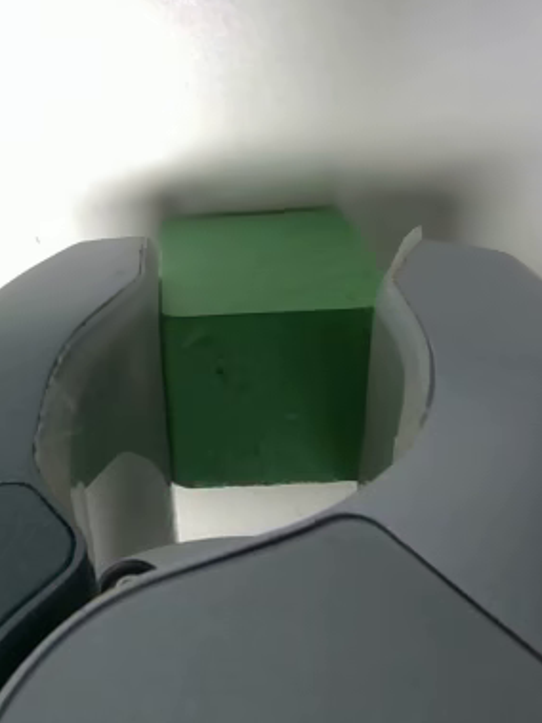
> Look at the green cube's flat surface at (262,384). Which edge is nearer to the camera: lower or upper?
Upper.
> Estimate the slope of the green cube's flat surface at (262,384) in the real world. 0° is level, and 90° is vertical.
10 degrees.
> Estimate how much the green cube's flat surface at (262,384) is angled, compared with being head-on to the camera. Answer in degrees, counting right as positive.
6
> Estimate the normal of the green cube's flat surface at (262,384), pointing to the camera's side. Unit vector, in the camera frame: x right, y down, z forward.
[0.11, 0.42, -0.90]
